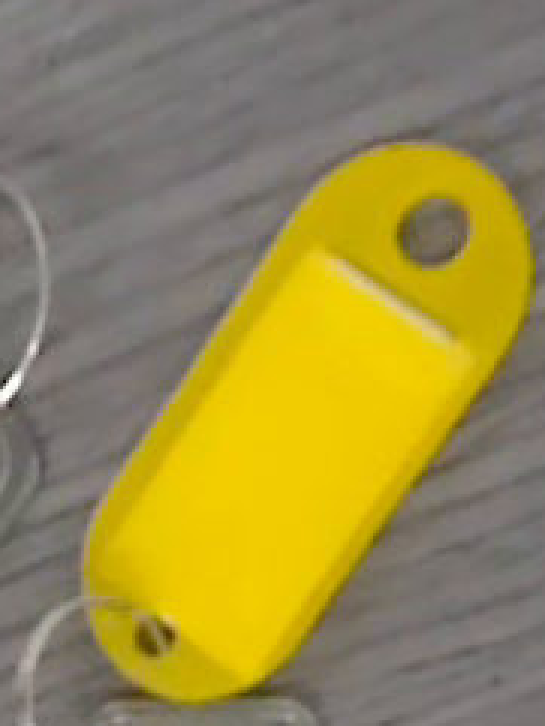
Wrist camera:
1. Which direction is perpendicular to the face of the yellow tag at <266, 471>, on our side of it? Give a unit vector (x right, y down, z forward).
(-0.11, -0.28, -0.95)
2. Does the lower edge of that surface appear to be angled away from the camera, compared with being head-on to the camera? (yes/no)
No.
